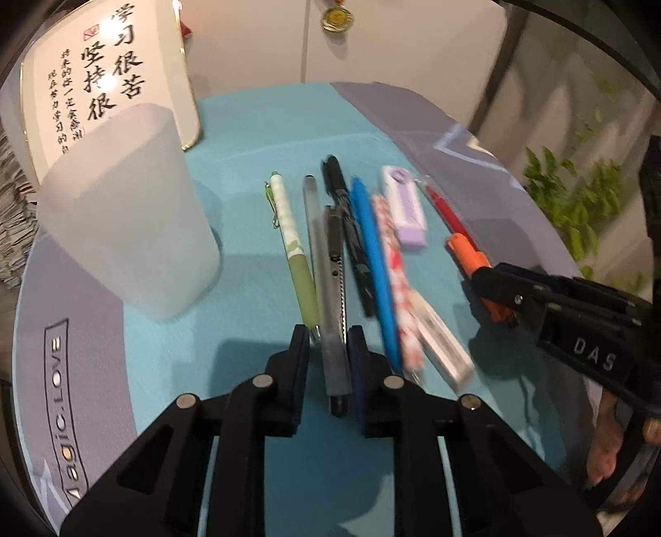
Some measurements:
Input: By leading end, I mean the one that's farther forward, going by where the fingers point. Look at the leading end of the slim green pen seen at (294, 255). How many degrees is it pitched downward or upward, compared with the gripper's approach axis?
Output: up by 46°
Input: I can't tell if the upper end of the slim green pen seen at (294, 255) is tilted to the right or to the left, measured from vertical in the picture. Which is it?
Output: left
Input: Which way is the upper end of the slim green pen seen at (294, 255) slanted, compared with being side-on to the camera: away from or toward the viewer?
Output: away
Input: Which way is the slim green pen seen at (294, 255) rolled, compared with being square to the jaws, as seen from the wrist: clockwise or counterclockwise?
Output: CCW
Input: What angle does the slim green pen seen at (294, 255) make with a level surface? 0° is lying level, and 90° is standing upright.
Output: 1°
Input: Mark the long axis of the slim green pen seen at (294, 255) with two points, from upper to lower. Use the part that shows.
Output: (272, 172) and (320, 337)
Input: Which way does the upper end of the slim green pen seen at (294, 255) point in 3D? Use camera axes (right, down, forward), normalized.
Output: [-0.31, -0.84, 0.45]
